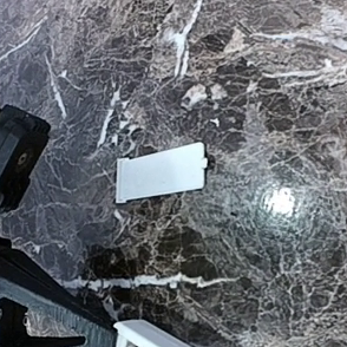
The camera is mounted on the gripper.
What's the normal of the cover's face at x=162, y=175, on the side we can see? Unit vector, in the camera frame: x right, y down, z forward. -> (-0.65, -0.19, -0.74)
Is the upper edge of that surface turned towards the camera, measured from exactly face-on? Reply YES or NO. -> NO
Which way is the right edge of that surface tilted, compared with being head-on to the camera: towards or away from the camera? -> Towards the camera
